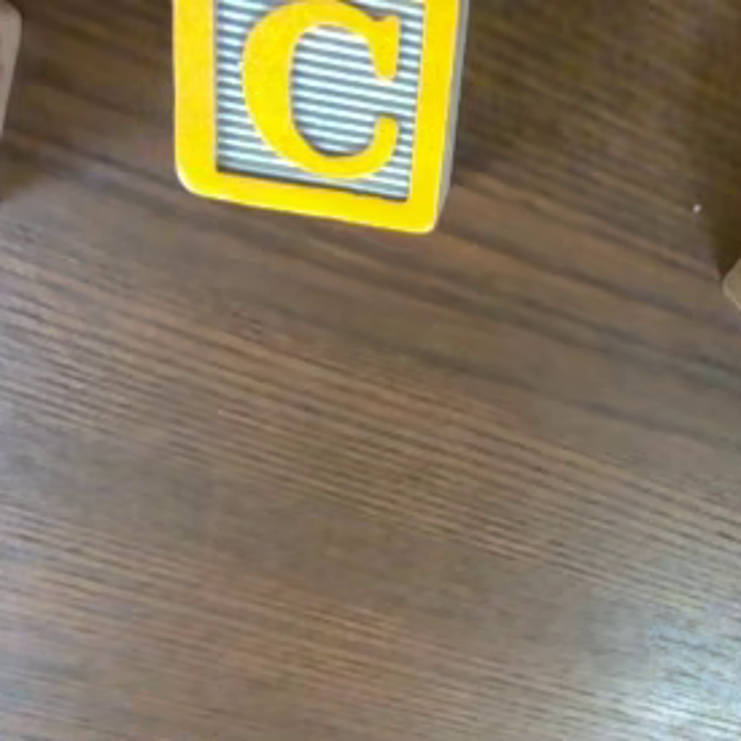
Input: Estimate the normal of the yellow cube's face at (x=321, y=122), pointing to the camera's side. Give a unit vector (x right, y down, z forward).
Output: (-0.13, 0.35, -0.93)
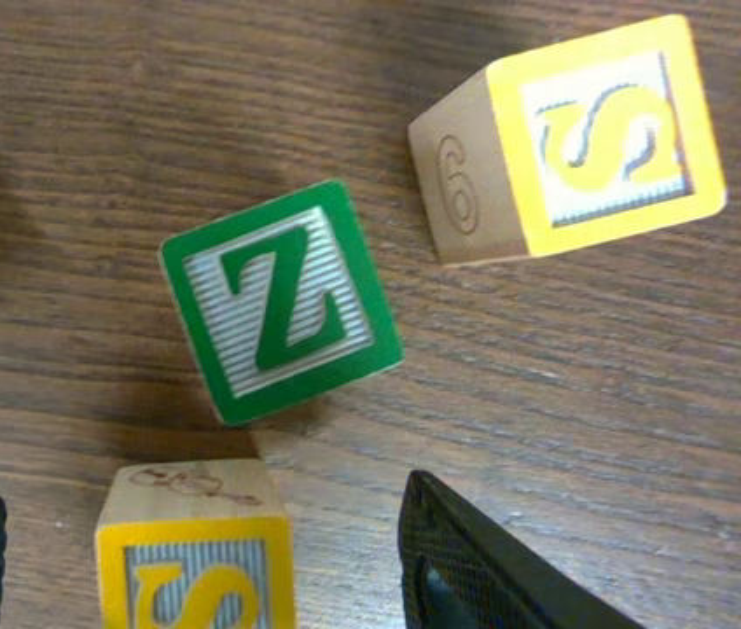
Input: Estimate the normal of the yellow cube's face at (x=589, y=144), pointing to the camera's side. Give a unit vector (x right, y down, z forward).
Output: (0.29, 0.00, -0.96)
